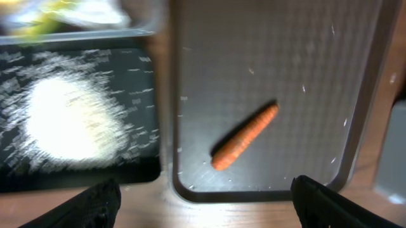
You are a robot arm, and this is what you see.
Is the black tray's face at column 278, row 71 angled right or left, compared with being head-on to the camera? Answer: Right
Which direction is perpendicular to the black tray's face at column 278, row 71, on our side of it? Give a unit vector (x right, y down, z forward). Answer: [0.09, 0.28, -0.96]
